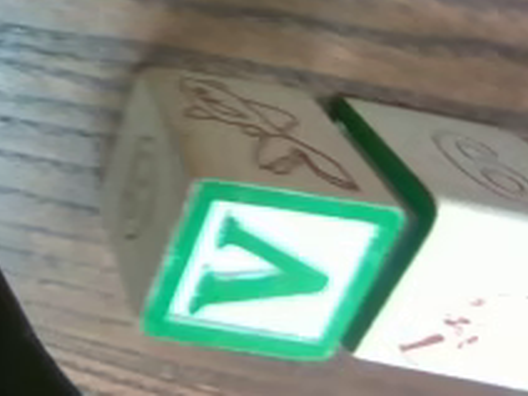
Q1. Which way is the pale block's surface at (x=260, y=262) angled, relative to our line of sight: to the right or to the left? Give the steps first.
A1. Normal (right, down, forward): x=0.31, y=0.61, z=-0.73
Result: Right.

